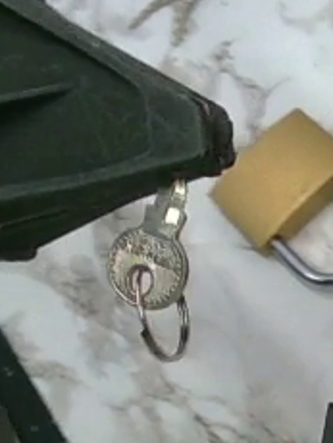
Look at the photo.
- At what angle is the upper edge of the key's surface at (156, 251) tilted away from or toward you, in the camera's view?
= Away by 11°.
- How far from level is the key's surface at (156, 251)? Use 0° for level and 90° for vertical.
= 15°.
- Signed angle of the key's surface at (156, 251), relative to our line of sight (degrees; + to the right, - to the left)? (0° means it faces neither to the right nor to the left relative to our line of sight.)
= -30
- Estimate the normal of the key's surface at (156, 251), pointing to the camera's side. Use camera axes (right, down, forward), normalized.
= (-0.48, -0.20, -0.86)
